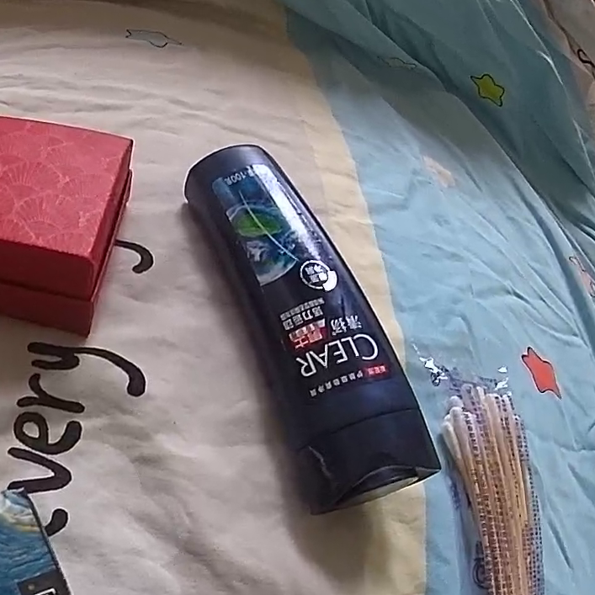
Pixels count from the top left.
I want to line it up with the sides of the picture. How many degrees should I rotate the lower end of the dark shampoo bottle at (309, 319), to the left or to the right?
Turn it 26° to the left.
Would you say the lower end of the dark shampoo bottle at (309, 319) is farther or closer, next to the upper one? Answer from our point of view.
Closer.
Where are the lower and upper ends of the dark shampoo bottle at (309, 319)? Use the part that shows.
(377, 498) and (212, 153)
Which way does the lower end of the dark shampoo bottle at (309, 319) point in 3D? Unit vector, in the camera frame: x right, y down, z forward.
[0.39, 0.79, -0.48]
